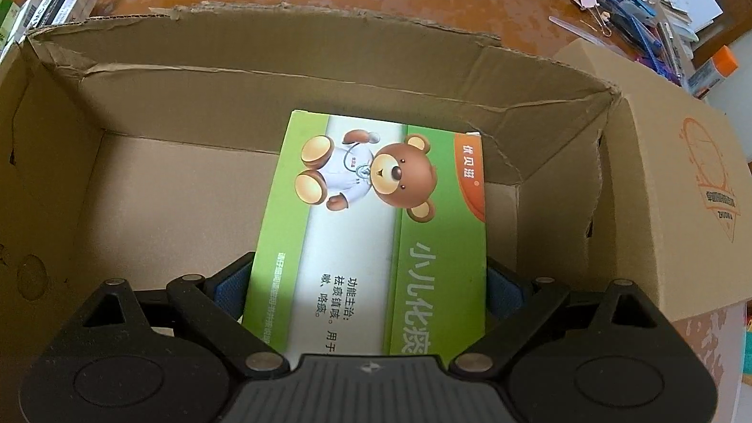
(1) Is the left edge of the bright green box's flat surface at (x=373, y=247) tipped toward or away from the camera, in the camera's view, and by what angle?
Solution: 4 degrees toward
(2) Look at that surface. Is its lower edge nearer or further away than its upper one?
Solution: nearer
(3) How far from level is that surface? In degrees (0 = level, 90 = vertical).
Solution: 6 degrees
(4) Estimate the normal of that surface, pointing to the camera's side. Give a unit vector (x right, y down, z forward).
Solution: [0.07, -0.37, -0.93]
